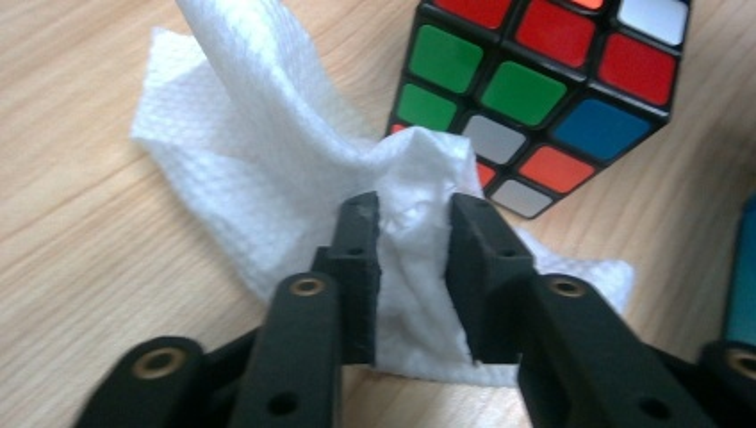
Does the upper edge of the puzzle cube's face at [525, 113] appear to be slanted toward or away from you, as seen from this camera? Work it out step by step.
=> Normal (right, down, forward): [-0.44, 0.79, -0.42]
Result: Toward
